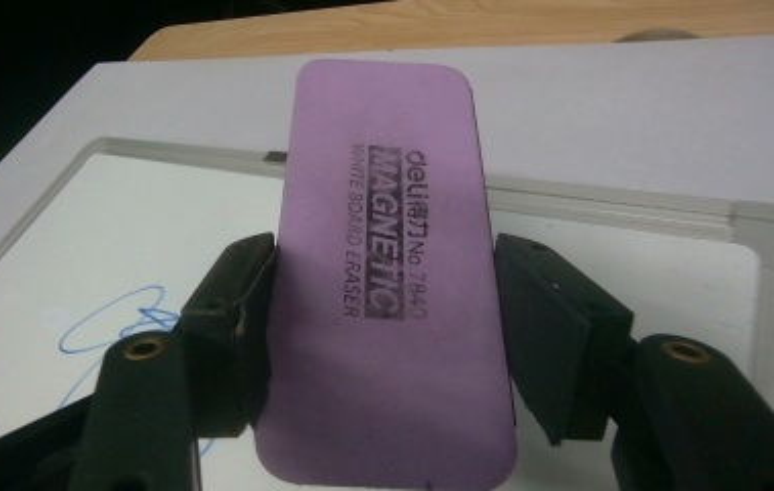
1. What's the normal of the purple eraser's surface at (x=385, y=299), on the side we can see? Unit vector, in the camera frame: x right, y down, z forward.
x=0.09, y=-0.39, z=-0.91
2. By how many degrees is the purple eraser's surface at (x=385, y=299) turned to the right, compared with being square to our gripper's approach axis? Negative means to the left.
-1
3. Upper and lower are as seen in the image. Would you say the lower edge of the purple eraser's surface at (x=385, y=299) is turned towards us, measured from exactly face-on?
Yes.
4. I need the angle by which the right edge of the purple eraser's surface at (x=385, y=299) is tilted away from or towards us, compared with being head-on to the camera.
6° away.
